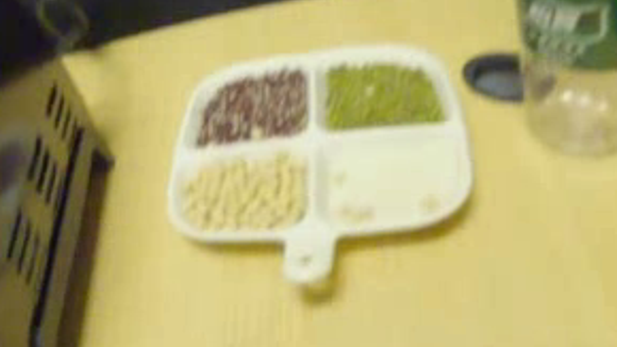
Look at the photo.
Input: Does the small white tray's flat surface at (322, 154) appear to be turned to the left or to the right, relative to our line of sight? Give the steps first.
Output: Normal (right, down, forward): x=-0.19, y=-0.71, z=-0.68
Result: Left
